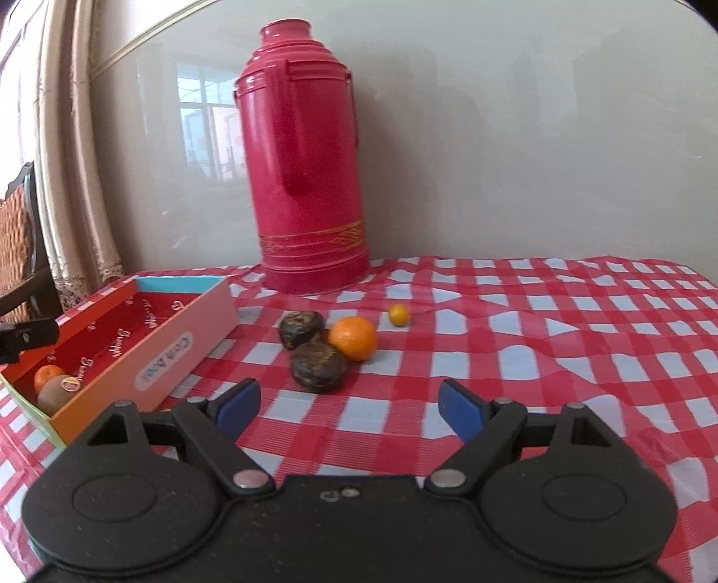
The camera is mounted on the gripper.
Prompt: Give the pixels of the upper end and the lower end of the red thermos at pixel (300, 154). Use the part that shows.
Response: (287, 19) and (318, 293)

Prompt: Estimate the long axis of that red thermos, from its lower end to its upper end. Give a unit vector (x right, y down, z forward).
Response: [-0.07, -0.89, -0.44]

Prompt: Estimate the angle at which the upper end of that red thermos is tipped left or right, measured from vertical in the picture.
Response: 6 degrees left

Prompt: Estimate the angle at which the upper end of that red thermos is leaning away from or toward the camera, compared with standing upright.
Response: 2 degrees toward the camera

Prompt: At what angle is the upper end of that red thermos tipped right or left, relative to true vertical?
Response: 2 degrees right

